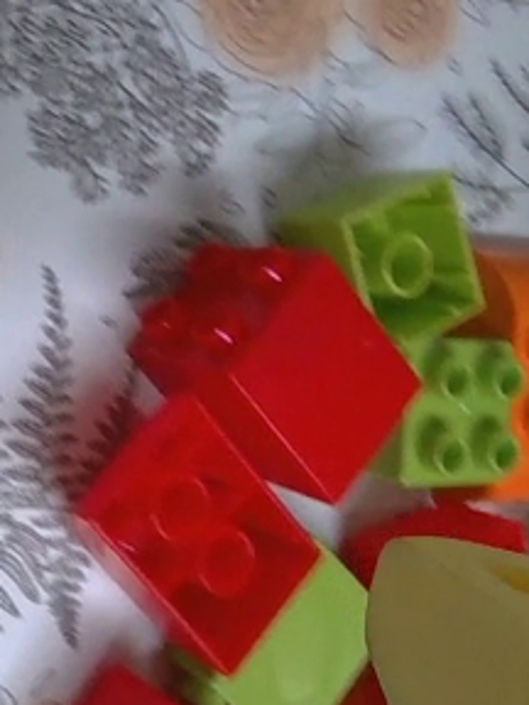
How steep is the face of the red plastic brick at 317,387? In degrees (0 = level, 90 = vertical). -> 0°
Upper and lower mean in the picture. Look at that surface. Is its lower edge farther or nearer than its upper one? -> farther
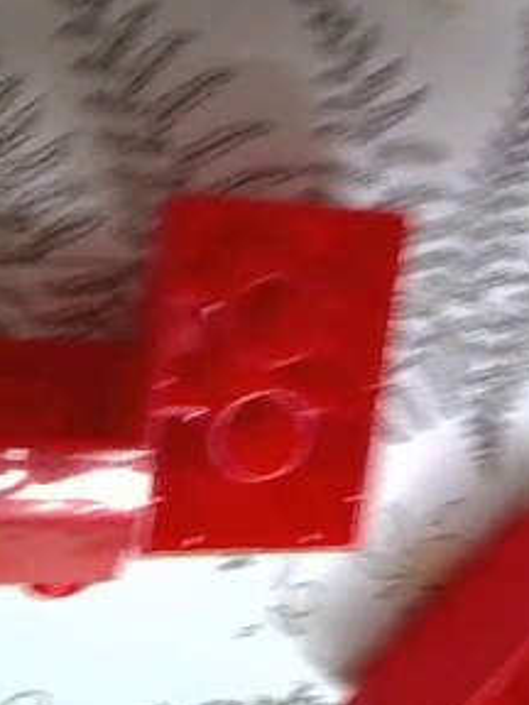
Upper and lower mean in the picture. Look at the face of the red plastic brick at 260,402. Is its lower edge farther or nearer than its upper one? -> farther
